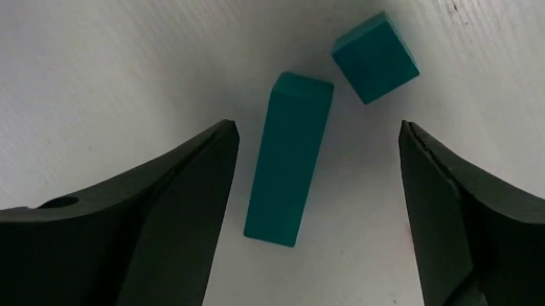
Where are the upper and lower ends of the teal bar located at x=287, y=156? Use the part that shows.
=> x=305, y=76 and x=268, y=242
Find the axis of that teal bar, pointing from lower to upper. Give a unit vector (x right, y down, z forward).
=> x=0.16, y=-0.84, z=-0.51
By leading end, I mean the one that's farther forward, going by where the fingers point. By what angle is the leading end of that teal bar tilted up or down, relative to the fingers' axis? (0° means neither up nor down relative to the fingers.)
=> up by 60 deg
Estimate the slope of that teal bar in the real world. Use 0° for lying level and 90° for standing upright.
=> 1 deg
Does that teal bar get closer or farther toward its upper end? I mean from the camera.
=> closer
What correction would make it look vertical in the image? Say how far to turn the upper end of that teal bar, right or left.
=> turn it left by 12 deg
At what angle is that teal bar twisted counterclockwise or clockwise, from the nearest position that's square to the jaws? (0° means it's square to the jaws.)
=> clockwise by 15 deg
